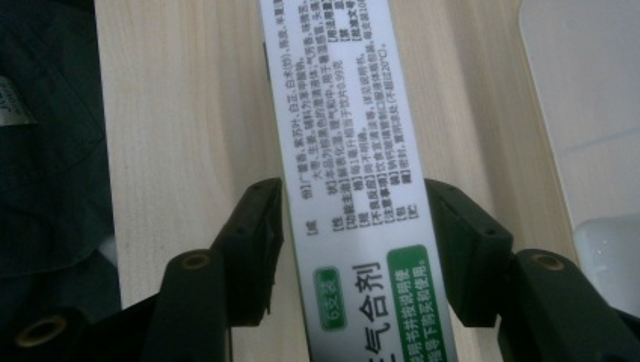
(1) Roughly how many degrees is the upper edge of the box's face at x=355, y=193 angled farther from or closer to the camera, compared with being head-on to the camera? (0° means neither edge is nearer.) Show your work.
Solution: Normal (right, down, forward): x=0.03, y=-0.11, z=-0.99
Result: 4 degrees farther
